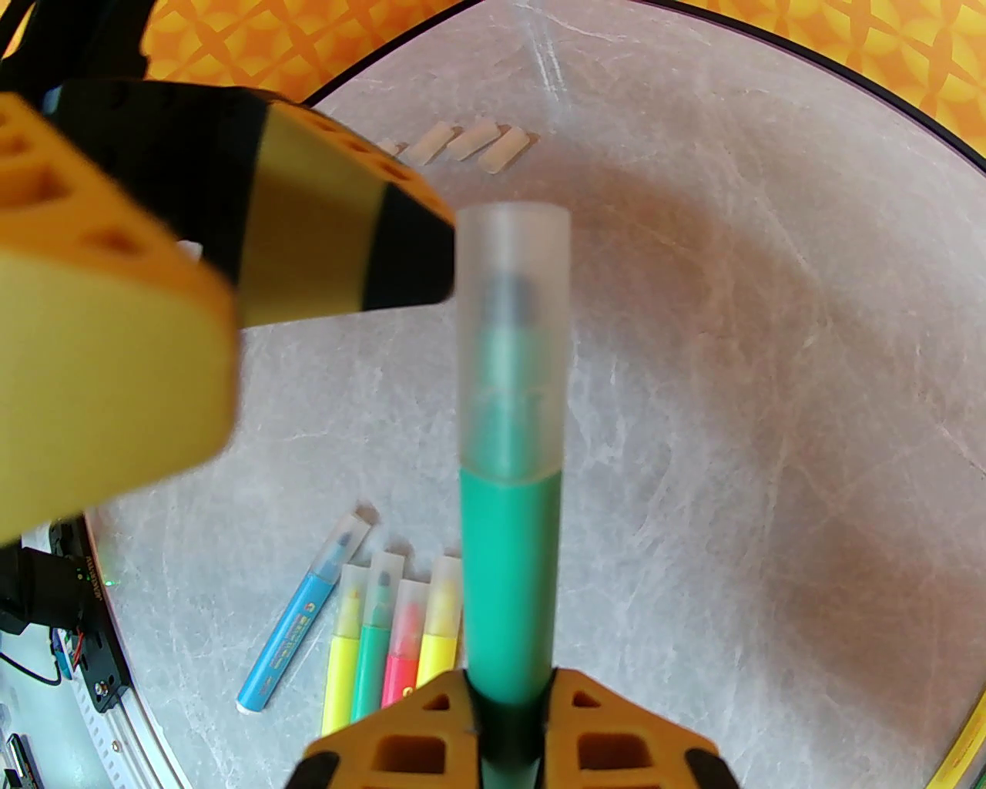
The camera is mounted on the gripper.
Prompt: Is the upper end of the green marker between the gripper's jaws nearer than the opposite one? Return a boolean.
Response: True

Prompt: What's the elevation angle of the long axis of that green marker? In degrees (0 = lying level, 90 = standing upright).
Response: 27 deg.

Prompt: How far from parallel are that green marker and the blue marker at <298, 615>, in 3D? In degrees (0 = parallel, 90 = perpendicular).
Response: 35 deg.

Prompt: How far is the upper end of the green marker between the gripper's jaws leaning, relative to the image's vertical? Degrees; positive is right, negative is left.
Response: 1

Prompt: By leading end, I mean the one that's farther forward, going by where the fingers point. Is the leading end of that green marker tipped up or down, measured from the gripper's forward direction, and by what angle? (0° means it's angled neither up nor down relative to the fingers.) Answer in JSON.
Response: {"direction": "up", "degrees": 70}

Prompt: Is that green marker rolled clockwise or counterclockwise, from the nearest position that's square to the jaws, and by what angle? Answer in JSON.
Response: {"direction": "clockwise", "degrees": 1}

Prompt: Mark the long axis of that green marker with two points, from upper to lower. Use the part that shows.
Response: <516, 202> and <504, 787>

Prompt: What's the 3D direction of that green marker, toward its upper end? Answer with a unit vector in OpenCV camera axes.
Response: [0.01, -1.00, -0.07]

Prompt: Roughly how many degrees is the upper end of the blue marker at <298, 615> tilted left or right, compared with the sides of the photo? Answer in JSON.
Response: {"direction": "right", "degrees": 30}

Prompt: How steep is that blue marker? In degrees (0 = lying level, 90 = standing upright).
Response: 0 deg.

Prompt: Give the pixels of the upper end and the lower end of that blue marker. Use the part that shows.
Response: <357, 515> and <244, 713>

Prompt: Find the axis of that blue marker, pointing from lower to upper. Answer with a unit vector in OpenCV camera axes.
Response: [0.52, -0.83, 0.21]

